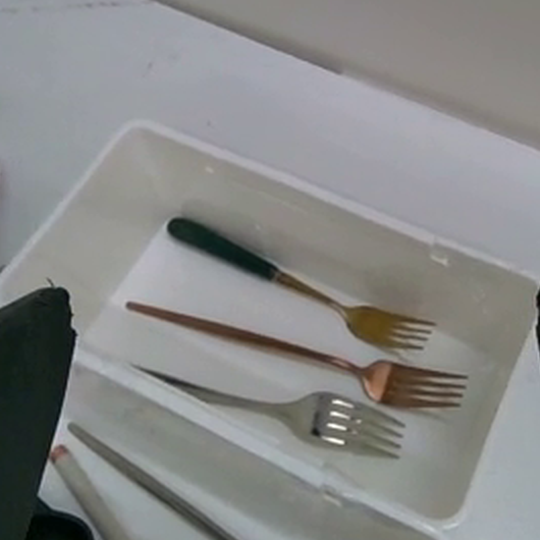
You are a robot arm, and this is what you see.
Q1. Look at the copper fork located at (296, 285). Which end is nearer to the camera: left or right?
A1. Right.

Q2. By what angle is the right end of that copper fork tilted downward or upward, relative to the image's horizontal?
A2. 27° down.

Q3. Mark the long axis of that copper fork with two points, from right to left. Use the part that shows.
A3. (422, 349) and (169, 221)

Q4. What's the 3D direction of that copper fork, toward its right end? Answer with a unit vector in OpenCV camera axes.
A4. [0.86, 0.43, -0.28]

